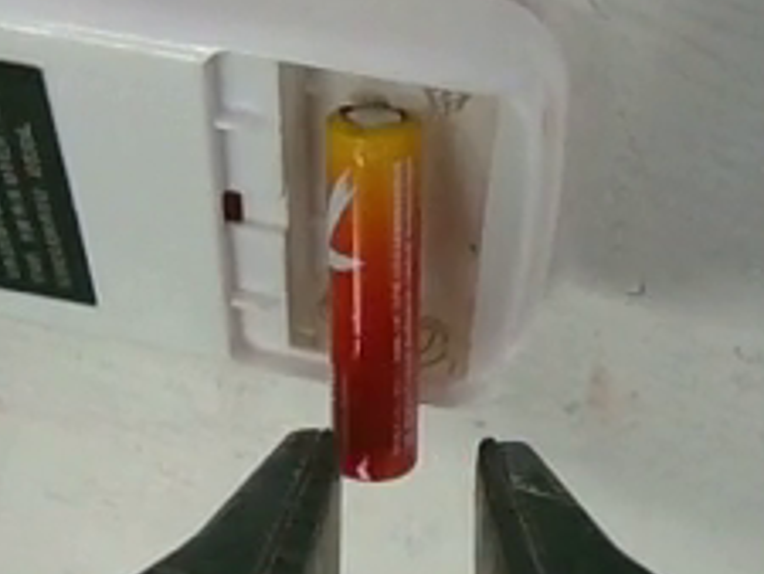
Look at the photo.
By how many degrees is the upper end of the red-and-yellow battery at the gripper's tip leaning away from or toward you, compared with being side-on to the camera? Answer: toward by 35°
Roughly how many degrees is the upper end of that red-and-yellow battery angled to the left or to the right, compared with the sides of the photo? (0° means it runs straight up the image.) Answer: 0°
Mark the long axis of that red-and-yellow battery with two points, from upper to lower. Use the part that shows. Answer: [374, 106] and [376, 480]
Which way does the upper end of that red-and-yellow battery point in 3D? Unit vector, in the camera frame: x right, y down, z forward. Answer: x=0.00, y=-0.83, z=-0.56
